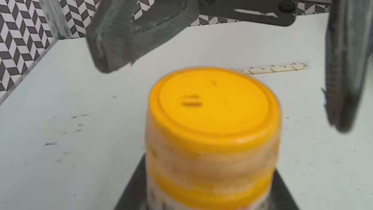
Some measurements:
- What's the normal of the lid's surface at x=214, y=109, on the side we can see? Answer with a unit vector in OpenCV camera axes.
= [0.02, -0.77, -0.64]
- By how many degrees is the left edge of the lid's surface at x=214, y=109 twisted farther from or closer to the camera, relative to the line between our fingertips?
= Closer to the camera by 2°
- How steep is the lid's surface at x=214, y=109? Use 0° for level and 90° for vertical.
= 12°
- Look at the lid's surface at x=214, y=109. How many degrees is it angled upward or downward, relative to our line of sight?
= Upward by 50°
